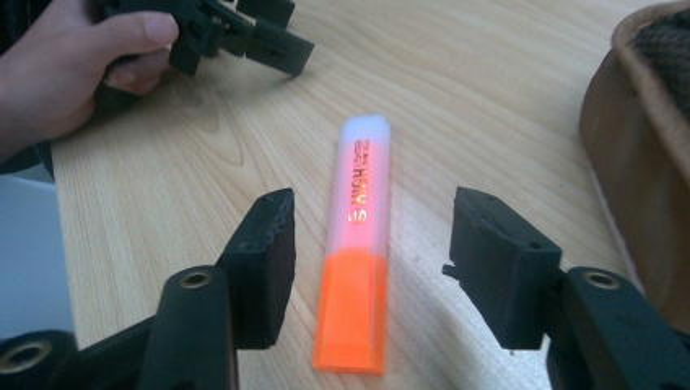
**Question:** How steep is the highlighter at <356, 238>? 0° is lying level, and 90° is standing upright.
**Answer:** 1 deg

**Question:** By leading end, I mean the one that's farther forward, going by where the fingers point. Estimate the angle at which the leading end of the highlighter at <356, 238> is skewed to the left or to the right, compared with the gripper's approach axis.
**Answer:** 5 deg right

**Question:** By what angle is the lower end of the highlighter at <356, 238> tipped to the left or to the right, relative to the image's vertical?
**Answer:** 3 deg left

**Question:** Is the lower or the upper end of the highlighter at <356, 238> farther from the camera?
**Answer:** upper

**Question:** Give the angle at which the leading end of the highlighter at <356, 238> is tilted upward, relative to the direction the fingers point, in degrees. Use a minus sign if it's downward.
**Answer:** 36

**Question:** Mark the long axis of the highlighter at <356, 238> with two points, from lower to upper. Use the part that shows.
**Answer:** <349, 372> and <363, 115>

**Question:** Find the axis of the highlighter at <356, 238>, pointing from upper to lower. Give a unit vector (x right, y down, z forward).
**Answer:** (-0.07, 0.81, -0.58)

